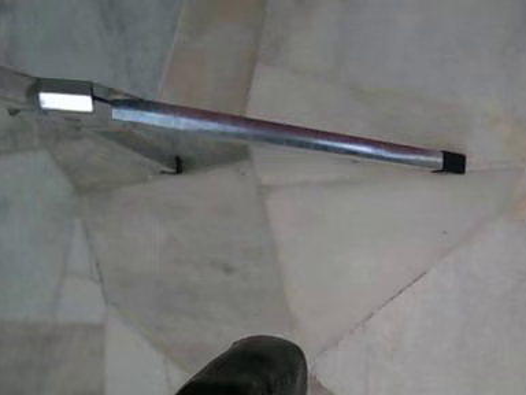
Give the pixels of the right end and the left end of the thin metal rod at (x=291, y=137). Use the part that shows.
(x=445, y=161) and (x=110, y=108)

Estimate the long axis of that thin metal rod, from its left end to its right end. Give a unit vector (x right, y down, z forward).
[0.93, 0.05, 0.36]

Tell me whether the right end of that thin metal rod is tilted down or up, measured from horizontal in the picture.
Down

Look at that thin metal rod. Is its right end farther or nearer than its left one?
Farther

